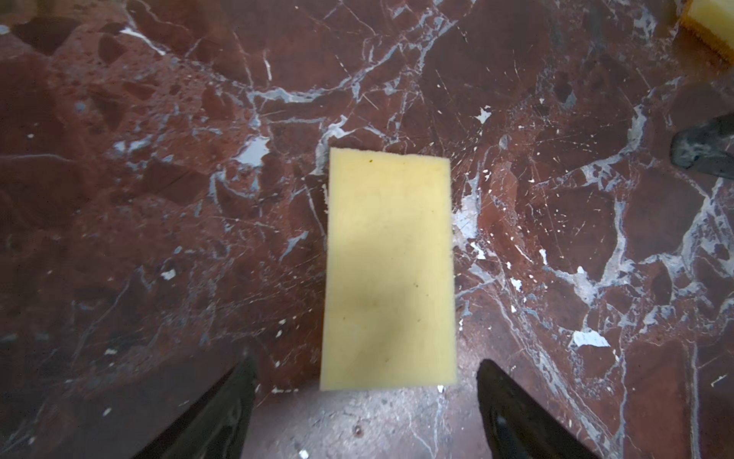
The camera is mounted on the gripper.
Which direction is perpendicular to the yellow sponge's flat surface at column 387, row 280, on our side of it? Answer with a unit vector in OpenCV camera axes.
[0.19, -0.17, -0.97]
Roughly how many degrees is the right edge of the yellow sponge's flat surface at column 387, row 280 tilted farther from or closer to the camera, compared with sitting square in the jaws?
farther from the camera by 10°
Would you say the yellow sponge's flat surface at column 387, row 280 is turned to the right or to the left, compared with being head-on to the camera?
to the right
